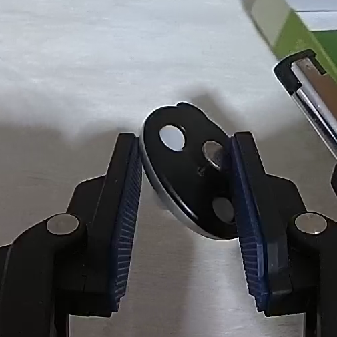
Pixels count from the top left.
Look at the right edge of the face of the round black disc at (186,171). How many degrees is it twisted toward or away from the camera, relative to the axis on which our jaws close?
Away by 23 degrees
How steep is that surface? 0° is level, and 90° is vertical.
12 degrees
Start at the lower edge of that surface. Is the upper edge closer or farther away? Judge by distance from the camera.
Farther away
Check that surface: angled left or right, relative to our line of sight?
Right
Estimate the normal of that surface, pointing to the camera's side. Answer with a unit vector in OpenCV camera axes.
(0.38, -0.46, -0.80)
